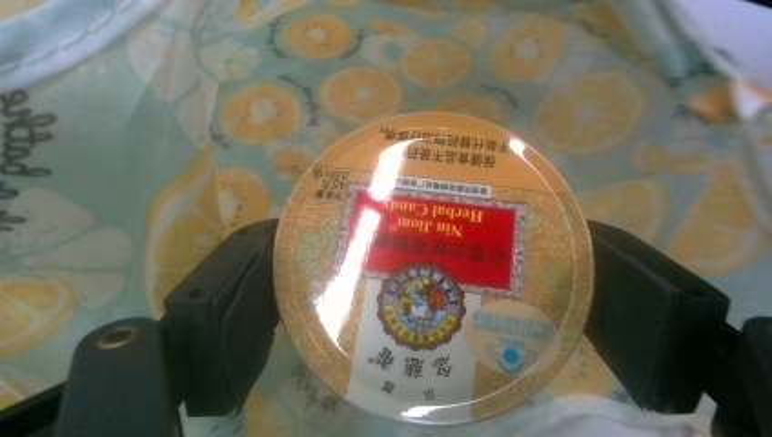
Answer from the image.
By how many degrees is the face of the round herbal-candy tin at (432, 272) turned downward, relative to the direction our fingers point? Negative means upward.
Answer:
-31
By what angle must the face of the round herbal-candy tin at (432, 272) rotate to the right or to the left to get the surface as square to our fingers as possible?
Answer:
Turn it 3° right
